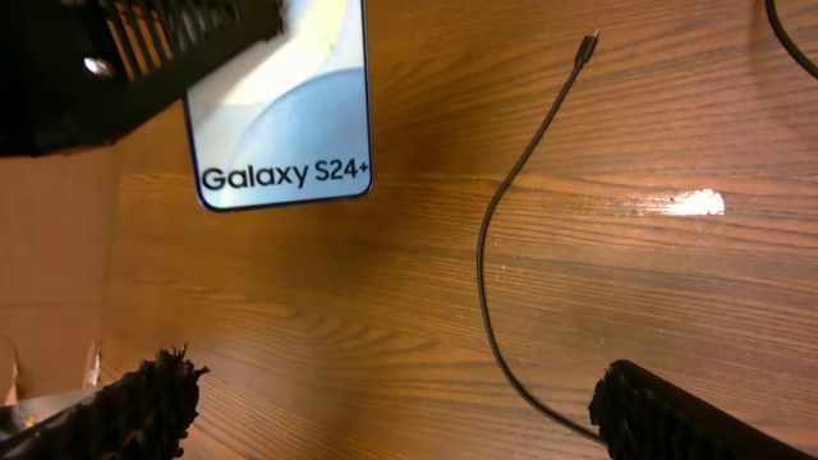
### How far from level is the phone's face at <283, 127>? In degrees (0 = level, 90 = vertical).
54 deg.

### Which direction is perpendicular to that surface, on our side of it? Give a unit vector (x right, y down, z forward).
x=0.37, y=0.21, z=-0.91

